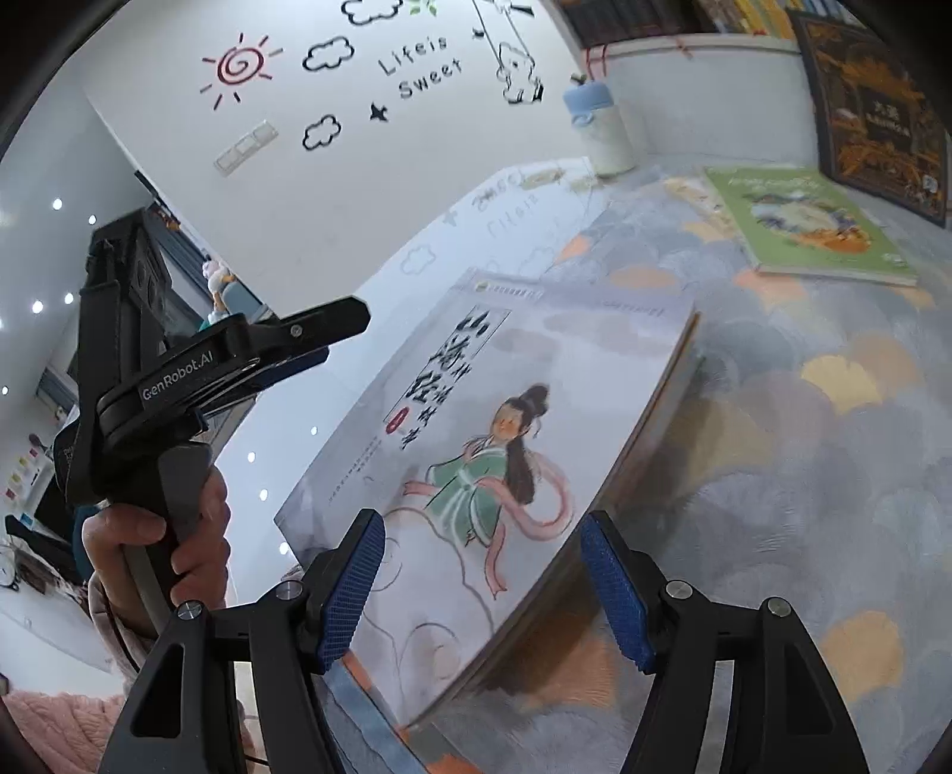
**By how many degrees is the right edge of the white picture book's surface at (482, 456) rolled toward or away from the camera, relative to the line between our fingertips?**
27° toward the camera

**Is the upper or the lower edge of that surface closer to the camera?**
The lower edge

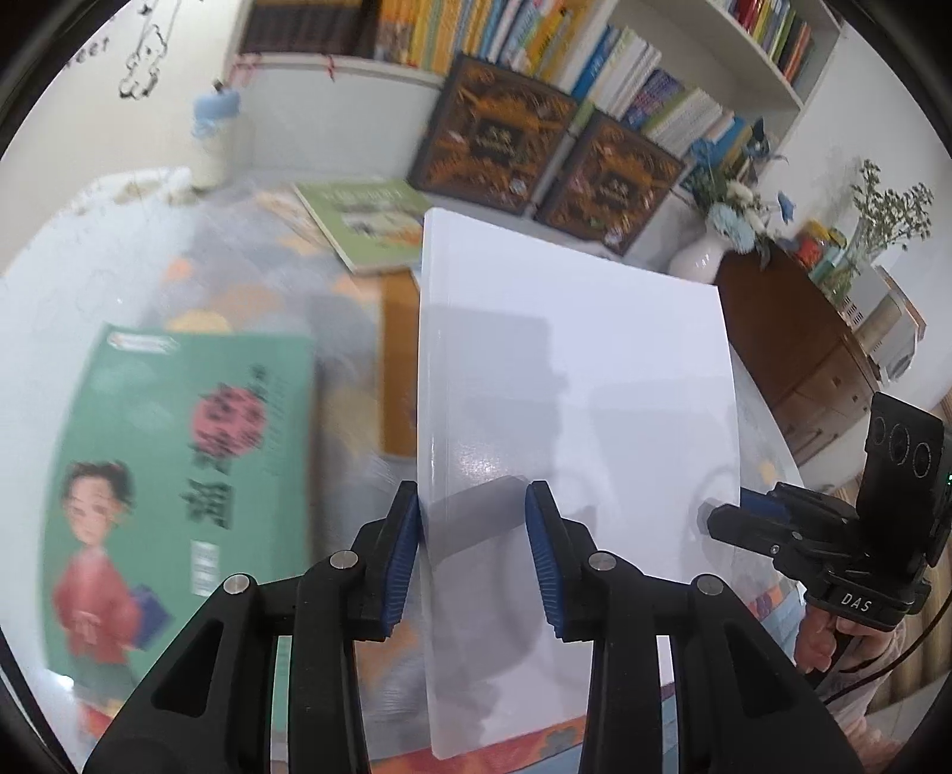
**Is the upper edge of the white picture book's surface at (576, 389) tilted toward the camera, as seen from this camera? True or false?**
False

